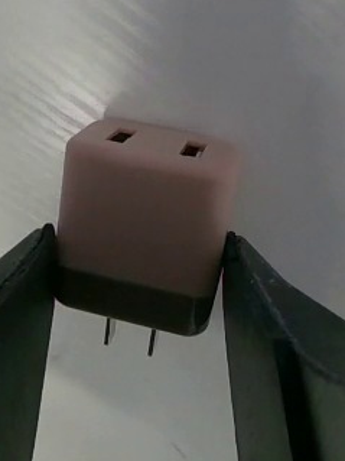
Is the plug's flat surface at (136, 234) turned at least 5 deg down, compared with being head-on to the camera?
Yes.
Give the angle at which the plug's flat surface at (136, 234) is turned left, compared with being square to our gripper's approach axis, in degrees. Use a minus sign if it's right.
9
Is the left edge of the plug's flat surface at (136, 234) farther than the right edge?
Yes.
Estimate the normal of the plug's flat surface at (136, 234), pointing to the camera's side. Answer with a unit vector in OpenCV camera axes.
x=-0.13, y=0.38, z=-0.92
